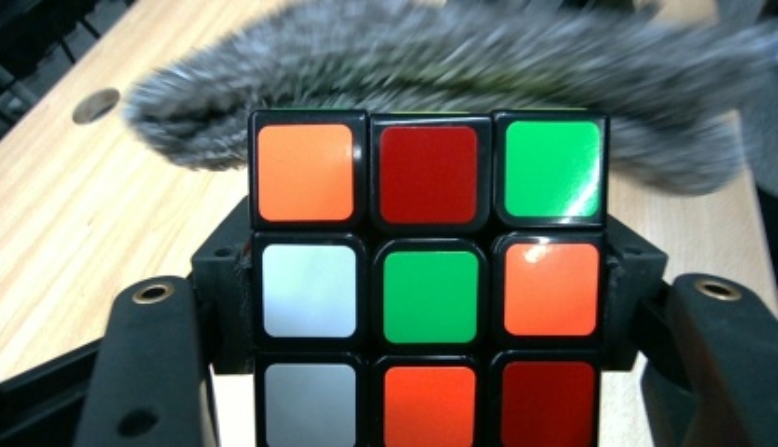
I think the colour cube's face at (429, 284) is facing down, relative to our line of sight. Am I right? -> yes
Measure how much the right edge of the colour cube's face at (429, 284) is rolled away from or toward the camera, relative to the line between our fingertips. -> 0 degrees
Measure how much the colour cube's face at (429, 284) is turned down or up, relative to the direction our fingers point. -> 13 degrees up
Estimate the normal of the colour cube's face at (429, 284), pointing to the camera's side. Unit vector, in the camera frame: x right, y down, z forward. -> (0.01, 0.08, -1.00)
